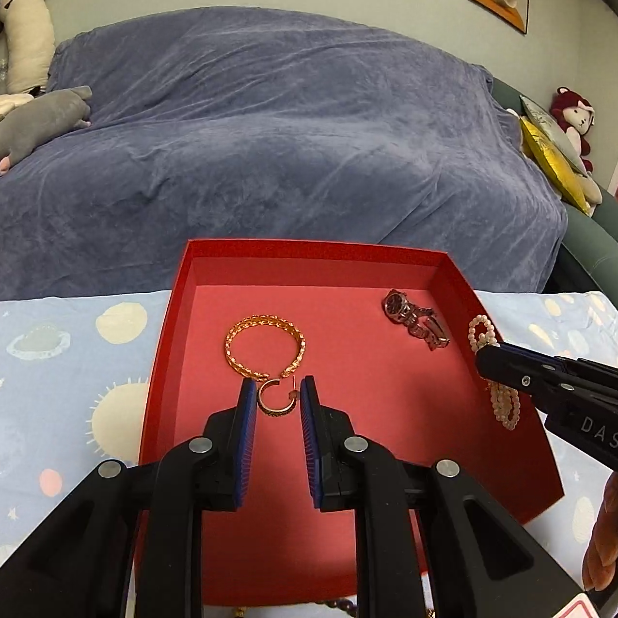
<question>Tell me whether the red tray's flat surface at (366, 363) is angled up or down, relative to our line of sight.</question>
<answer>Up</answer>
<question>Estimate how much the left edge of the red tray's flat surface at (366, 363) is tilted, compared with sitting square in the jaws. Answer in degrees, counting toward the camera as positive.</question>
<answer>4</answer>
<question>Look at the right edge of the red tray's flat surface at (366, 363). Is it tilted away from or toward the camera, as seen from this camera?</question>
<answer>Away</answer>
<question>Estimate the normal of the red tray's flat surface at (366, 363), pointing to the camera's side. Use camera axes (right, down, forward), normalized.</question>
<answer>[0.15, -0.69, -0.71]</answer>
